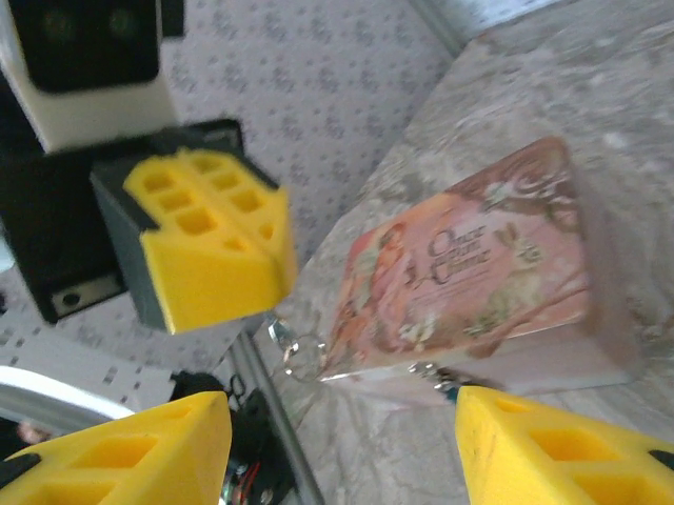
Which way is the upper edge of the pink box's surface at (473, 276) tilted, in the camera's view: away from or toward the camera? Away from the camera
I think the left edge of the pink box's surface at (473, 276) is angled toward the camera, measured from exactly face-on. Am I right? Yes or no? No
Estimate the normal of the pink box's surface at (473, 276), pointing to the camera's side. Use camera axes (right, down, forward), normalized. (-0.72, -0.54, -0.42)
